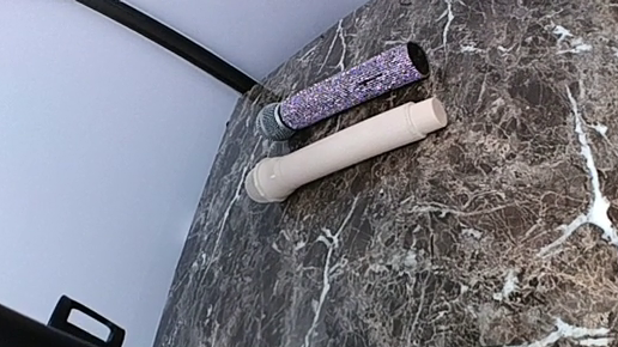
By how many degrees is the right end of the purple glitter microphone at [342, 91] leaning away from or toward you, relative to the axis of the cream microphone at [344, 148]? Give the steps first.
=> Ends: right [424, 53]; left [262, 133]
Axis, left to right (right, down, forward): x=0.65, y=-0.23, z=-0.73
Other ends: right [444, 109]; left [247, 192]
Other axis, left to right: x=0.70, y=-0.30, z=-0.65
Result: toward me by 6°
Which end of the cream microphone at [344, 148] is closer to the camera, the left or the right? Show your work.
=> Ends: right [444, 109]; left [247, 192]
Axis, left to right (right, down, forward): x=0.70, y=-0.30, z=-0.65
Result: the right end
